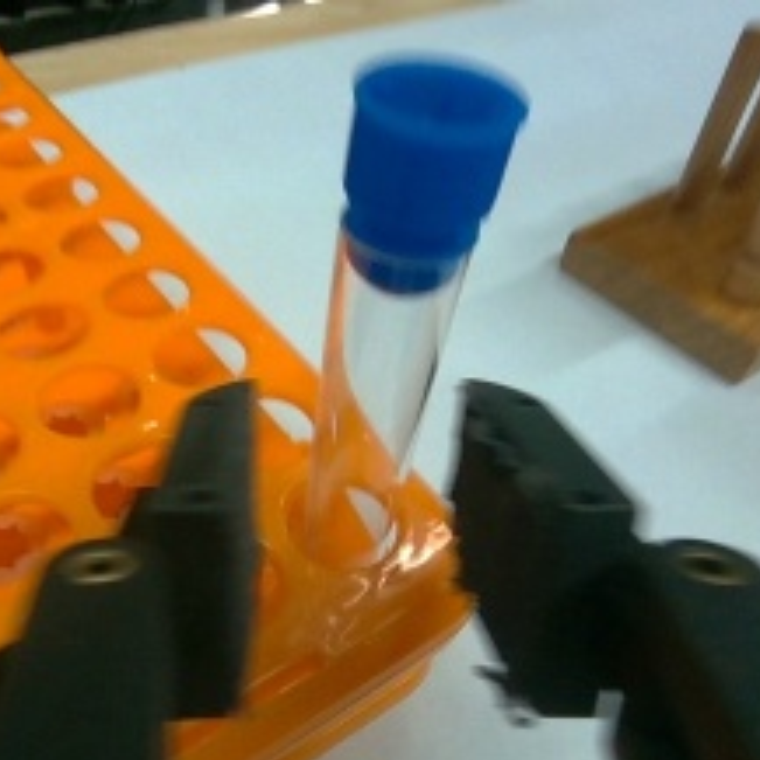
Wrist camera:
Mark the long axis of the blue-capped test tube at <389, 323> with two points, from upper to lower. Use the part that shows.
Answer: <443, 59> and <338, 564>
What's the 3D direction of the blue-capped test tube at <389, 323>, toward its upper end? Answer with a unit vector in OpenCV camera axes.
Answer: x=0.14, y=-0.67, z=-0.73
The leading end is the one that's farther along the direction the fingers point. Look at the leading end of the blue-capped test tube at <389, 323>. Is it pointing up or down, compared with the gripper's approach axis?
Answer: Down
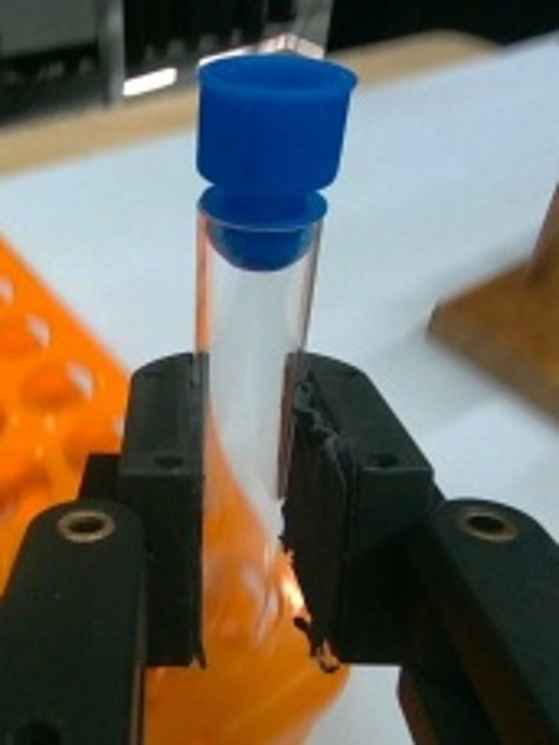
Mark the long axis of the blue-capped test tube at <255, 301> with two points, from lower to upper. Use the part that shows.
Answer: <241, 528> and <270, 56>
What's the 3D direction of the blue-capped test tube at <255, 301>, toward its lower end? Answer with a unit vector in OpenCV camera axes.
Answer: x=-0.07, y=0.79, z=0.60
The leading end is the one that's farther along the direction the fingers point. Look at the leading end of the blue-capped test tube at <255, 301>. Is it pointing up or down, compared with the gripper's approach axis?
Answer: Down
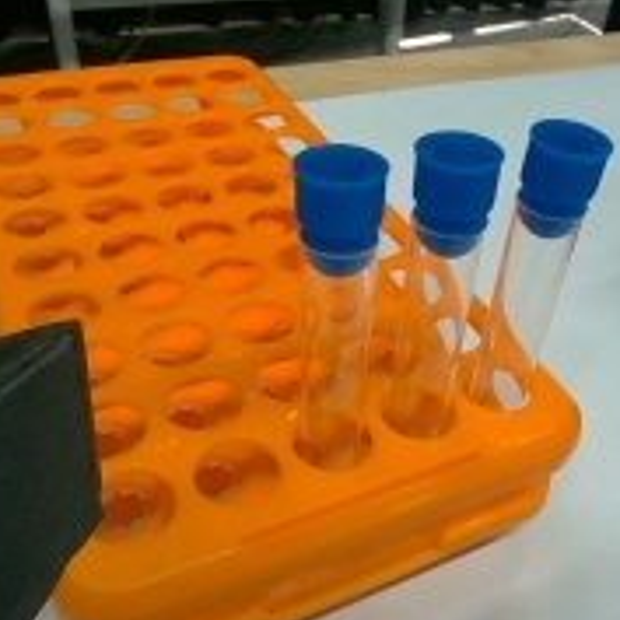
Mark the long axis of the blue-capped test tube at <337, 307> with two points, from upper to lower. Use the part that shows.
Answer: <344, 146> and <330, 467>
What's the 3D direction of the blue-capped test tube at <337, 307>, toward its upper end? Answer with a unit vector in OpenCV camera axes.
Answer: x=0.01, y=-0.75, z=-0.66
